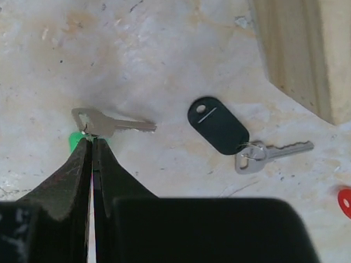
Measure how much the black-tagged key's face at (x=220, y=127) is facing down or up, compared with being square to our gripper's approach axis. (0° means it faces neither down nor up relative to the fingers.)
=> 24° up
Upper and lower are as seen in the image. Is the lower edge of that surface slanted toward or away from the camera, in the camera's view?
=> away
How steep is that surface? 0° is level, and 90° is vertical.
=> 2°
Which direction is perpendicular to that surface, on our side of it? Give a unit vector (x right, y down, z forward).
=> (0.25, 0.52, -0.82)
